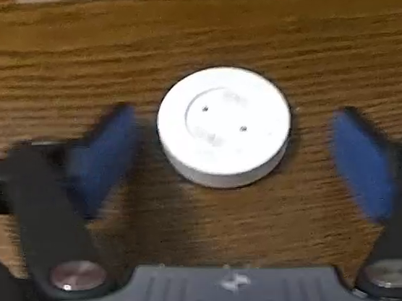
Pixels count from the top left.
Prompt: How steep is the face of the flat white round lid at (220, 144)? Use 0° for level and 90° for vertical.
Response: 8 degrees

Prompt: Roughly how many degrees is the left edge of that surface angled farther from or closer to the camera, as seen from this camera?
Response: Closer to the camera by 2 degrees

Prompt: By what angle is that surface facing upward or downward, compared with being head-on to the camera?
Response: Upward by 25 degrees

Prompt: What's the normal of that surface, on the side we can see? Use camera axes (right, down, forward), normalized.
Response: (0.01, -0.41, -0.91)

